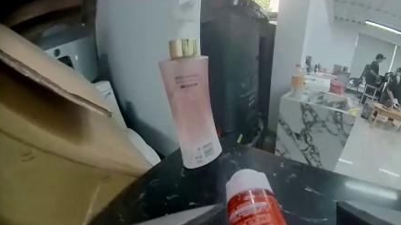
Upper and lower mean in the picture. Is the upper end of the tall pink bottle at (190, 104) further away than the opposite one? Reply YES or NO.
NO
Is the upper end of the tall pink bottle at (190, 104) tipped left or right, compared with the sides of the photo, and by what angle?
Left by 10°.
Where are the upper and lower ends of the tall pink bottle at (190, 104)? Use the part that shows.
(182, 38) and (205, 164)
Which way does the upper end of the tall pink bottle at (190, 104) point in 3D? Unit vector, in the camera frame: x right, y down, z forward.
(-0.16, -0.93, -0.33)
